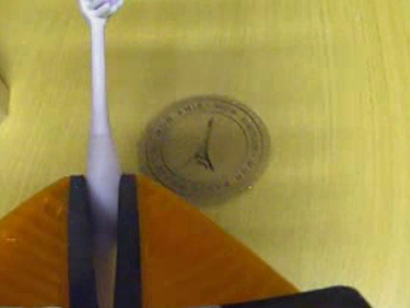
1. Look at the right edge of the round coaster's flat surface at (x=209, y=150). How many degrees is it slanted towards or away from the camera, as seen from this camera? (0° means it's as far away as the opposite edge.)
3 degrees towards the camera
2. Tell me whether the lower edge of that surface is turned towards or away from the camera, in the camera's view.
towards the camera
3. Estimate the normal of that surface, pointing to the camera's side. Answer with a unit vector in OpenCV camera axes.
x=-0.06, y=-0.31, z=-0.95
